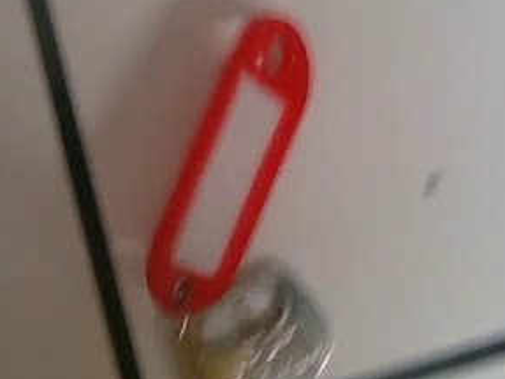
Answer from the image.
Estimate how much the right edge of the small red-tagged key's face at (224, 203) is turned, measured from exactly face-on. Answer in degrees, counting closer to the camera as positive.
-8
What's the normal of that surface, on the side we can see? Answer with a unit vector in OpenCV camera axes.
x=0.18, y=0.02, z=-0.98
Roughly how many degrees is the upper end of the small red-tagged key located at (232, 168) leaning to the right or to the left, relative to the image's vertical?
22 deg right
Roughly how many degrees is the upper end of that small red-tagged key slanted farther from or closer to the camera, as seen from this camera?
3 deg farther
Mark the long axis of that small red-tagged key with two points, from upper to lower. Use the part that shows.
(291, 20) and (173, 316)
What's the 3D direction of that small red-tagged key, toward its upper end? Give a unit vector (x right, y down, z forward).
x=0.37, y=-0.93, z=0.03
